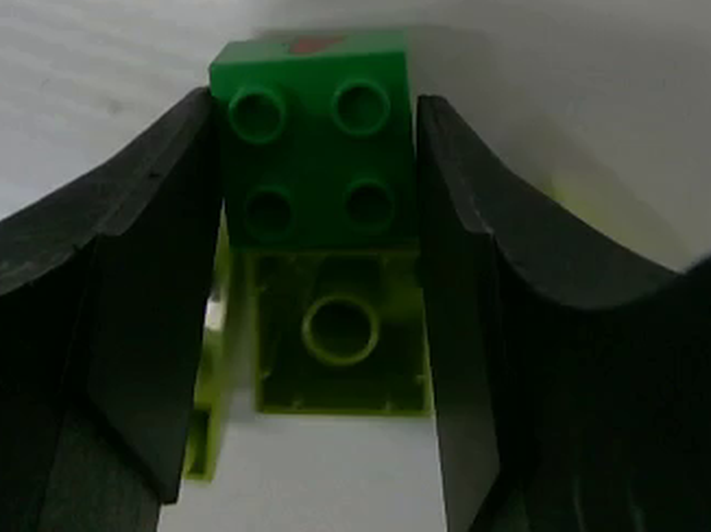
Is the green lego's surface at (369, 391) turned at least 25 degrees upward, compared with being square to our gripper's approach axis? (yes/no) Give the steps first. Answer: Normal (right, down, forward): x=-0.04, y=0.38, z=-0.93
Fingers: x=0.01, y=-0.92, z=0.39
Result: Yes
